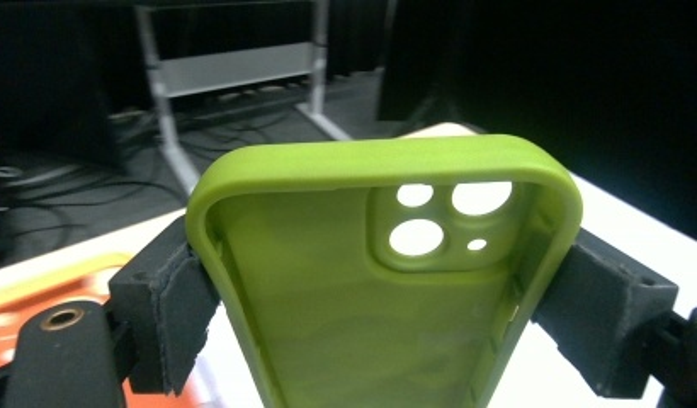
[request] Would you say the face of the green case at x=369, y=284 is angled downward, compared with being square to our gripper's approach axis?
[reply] Yes
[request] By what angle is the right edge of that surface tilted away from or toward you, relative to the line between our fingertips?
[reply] 1° away from me
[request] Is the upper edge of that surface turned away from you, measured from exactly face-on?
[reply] No
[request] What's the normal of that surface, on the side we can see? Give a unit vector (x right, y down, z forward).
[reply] [0.04, 0.54, -0.84]
